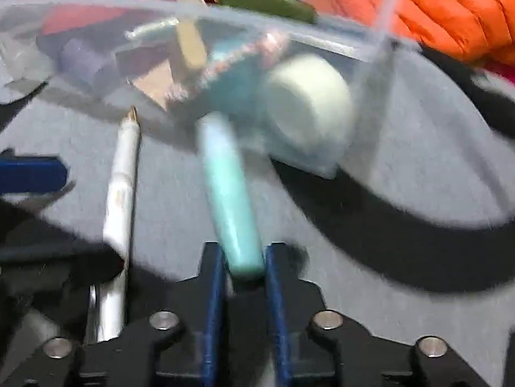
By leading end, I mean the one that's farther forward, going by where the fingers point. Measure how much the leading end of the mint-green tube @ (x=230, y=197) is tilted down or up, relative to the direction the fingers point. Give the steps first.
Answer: Ends: upper (x=212, y=113); lower (x=249, y=281)
Axis, lower to upper (right, down, forward): [-0.23, -0.86, 0.46]
Fingers: [-0.05, -0.32, 0.95]
Result: 43° up.
